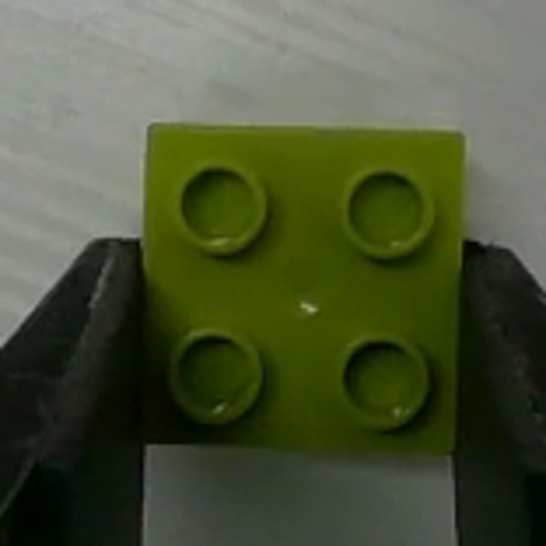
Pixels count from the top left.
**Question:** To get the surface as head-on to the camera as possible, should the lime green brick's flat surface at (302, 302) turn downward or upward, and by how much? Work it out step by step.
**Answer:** Normal (right, down, forward): [-0.03, 0.06, -1.00]
Result: turn it up by 5 degrees

